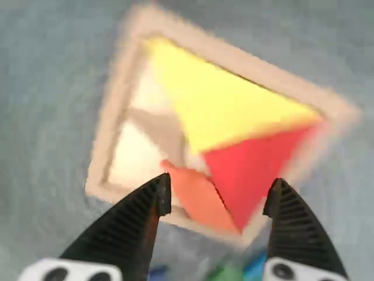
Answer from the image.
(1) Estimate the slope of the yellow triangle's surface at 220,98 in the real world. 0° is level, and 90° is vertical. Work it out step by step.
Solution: Normal (right, down, forward): [-0.18, 0.41, -0.89]
Up: [-0.15, 0.47, -0.87]
Result: 4 degrees
